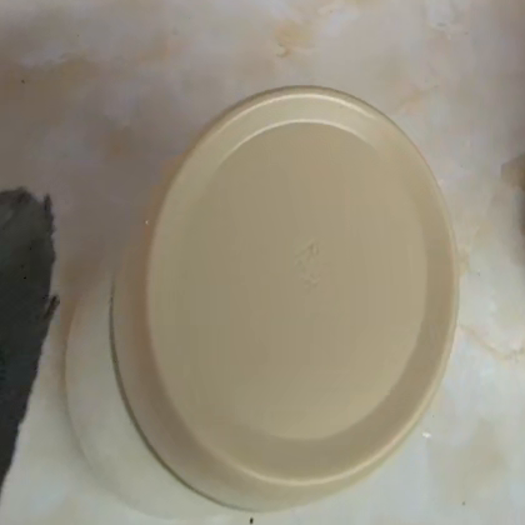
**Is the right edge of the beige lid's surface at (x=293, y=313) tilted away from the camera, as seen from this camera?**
Yes

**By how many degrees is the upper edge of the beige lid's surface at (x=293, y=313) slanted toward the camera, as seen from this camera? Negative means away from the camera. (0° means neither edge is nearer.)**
-7

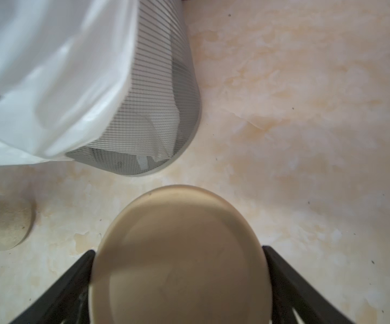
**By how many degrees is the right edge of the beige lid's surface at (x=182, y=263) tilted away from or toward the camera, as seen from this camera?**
Toward the camera by 4°

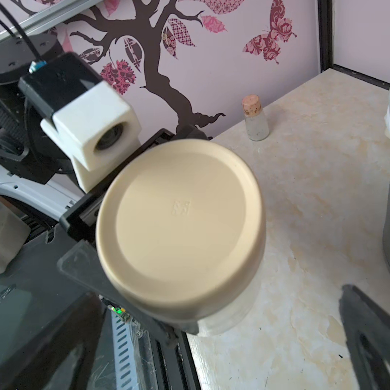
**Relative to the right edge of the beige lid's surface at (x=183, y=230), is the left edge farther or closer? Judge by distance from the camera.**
Farther

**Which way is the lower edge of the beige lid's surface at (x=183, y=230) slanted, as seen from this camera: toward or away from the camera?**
Toward the camera

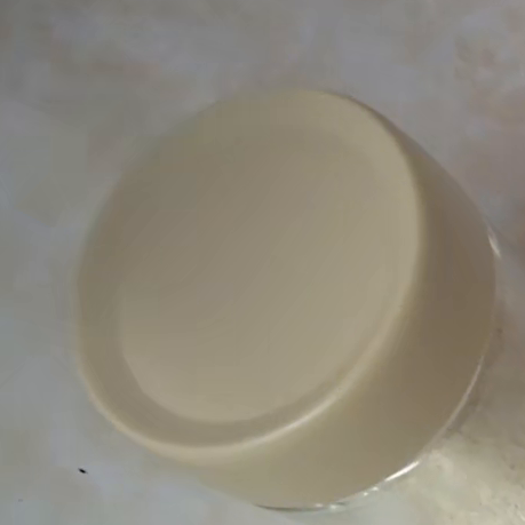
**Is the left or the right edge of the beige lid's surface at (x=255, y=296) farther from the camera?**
The left edge

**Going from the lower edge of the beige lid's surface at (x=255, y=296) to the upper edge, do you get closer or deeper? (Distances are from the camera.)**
Deeper

